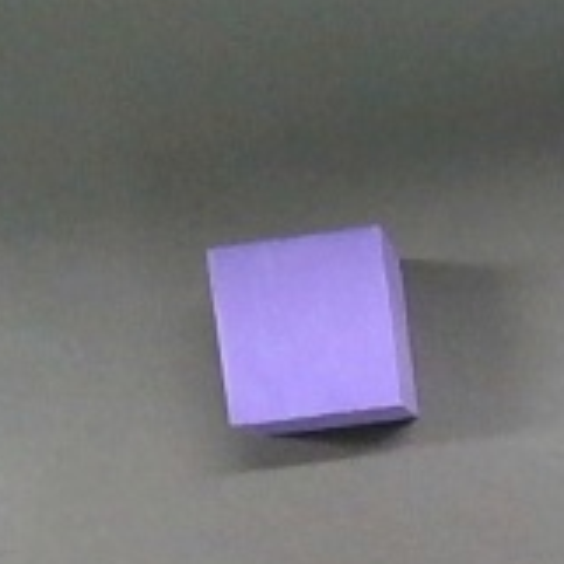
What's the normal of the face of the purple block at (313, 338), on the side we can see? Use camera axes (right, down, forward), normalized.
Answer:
x=-0.14, y=-0.15, z=-0.98
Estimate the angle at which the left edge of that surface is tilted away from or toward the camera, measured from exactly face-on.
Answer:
7° away
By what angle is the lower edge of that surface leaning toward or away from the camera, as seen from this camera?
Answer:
7° toward
